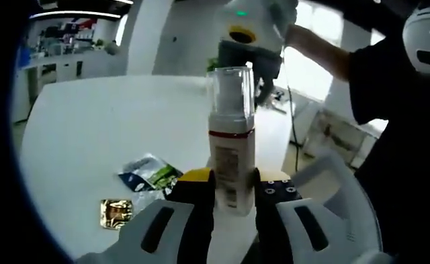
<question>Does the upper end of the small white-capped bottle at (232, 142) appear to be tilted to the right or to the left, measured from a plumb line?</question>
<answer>left</answer>
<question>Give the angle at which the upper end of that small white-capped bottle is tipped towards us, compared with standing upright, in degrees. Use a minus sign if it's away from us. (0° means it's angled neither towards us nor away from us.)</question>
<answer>-1</answer>
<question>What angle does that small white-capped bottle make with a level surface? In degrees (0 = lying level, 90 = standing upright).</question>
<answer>72°</answer>
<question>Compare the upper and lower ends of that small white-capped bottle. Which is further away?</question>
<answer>lower</answer>
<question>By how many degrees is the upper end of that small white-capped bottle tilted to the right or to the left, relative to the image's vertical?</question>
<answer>left by 2°</answer>
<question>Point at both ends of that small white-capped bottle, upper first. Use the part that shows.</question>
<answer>(229, 67) and (235, 216)</answer>
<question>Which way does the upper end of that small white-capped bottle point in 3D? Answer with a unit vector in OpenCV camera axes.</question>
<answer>(-0.07, -0.93, -0.37)</answer>
